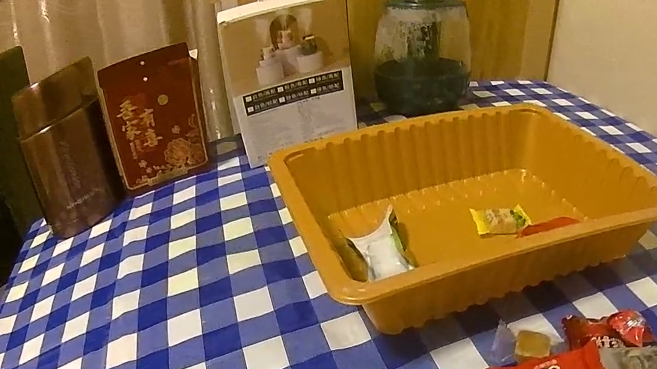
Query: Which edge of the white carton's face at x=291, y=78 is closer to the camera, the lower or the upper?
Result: Upper.
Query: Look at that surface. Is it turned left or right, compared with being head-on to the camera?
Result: Right.
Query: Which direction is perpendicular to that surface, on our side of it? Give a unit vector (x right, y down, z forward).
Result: x=0.23, y=0.43, z=-0.87
